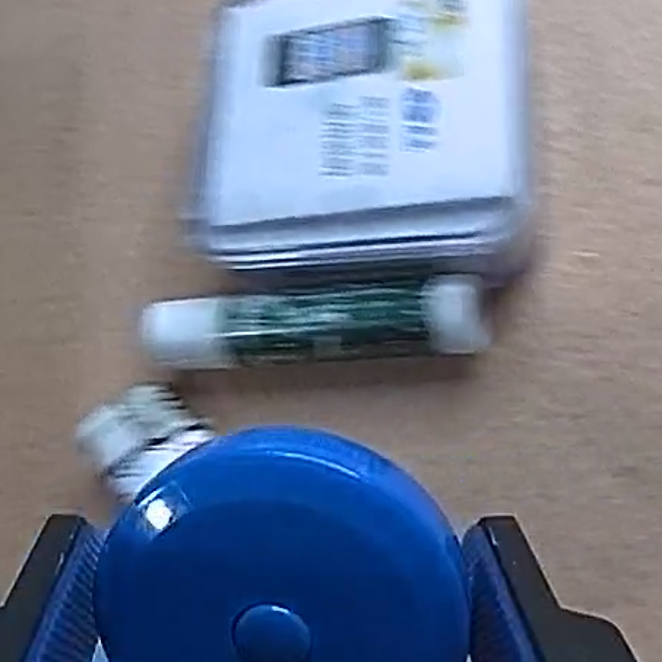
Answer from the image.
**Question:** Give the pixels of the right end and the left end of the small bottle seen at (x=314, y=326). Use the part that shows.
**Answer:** (x=488, y=313) and (x=139, y=338)

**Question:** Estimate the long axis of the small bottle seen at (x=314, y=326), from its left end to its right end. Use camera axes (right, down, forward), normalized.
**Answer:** (0.94, -0.07, -0.34)

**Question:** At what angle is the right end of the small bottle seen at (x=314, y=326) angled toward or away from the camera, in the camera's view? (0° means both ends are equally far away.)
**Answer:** 22° toward

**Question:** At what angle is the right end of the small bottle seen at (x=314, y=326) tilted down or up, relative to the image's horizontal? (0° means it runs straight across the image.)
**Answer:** 4° up

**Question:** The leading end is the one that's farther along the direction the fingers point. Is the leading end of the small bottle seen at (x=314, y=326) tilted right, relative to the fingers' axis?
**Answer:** no

